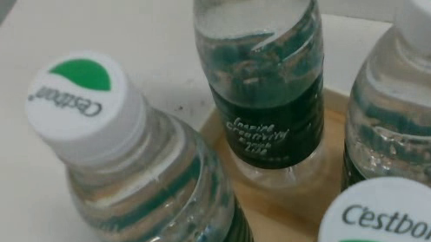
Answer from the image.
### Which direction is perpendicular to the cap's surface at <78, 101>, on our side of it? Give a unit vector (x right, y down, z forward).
x=-0.16, y=-0.53, z=-0.83

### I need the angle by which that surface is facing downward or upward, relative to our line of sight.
up by 36 degrees

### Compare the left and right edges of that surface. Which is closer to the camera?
right

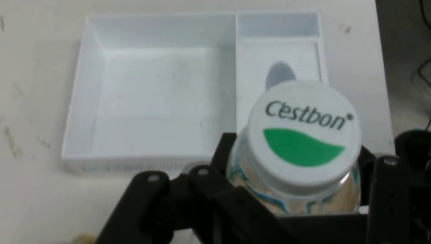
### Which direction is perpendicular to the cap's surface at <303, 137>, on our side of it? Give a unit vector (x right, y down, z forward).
x=-0.06, y=-0.52, z=-0.85

